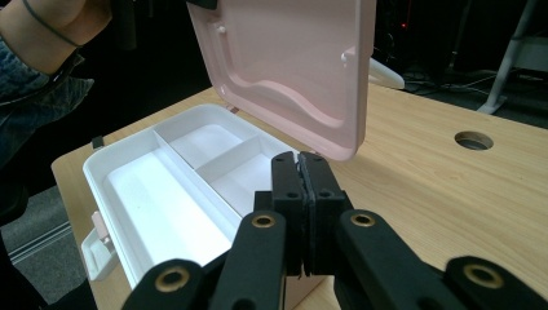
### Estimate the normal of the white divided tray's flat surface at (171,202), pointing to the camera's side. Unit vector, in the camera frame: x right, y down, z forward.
x=-0.14, y=-0.77, z=-0.62

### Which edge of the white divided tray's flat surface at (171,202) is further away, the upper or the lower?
the upper edge

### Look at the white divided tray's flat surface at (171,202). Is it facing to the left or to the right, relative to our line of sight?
to the left

